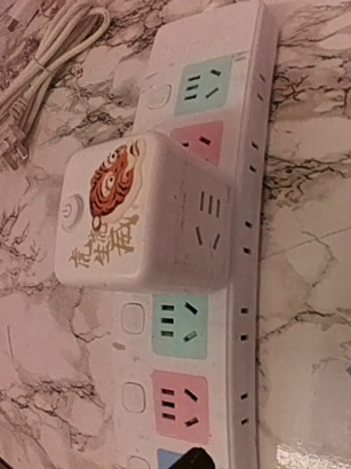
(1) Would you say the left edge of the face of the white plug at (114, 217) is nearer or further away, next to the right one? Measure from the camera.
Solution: Further away
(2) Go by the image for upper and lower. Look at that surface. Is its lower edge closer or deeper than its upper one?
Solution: Closer
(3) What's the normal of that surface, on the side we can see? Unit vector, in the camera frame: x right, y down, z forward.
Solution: (-0.59, -0.17, -0.79)
